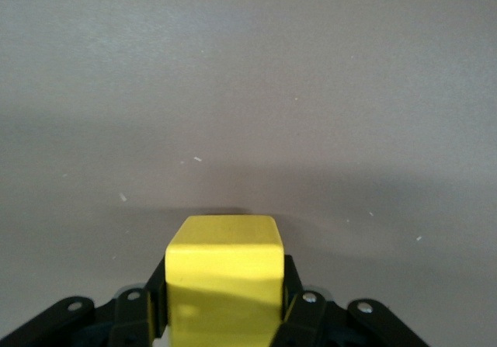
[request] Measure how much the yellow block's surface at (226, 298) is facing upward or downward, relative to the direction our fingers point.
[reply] Up by 5 degrees.
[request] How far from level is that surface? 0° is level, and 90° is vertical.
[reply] 8 degrees.
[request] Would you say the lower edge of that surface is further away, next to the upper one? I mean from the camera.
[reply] Yes.
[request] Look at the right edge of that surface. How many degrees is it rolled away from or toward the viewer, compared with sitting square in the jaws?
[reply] Away by 2 degrees.
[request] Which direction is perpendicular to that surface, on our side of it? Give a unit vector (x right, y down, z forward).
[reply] x=0.04, y=0.07, z=-1.00
